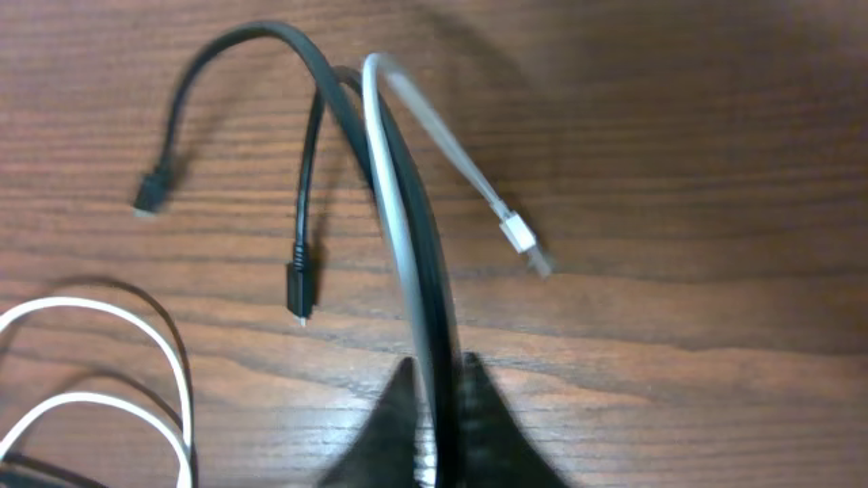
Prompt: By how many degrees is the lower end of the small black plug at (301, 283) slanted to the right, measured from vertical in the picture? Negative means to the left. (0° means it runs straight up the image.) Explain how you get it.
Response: Ends: lower (301, 326); upper (301, 241)
Result: 0

